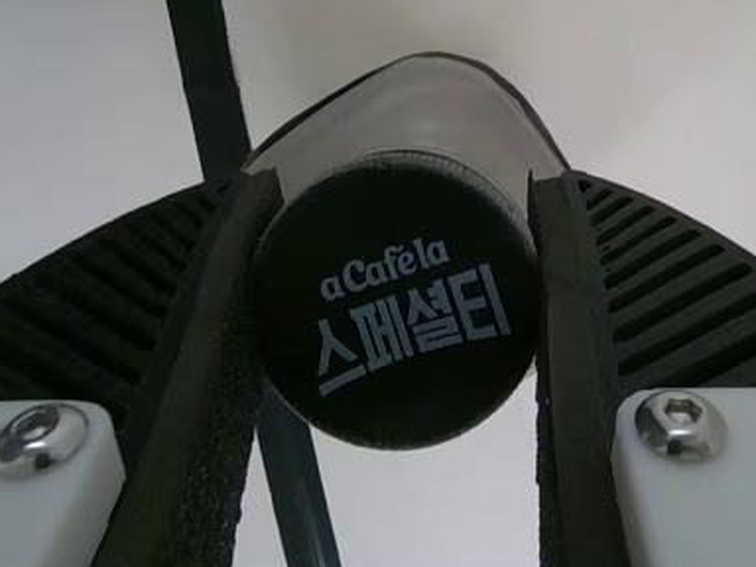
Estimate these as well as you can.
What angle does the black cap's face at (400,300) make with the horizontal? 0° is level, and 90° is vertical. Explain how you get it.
Normal (right, down, forward): (-0.16, 0.33, -0.93)
Up: (-0.08, 0.14, -0.99)
Result: 12 degrees
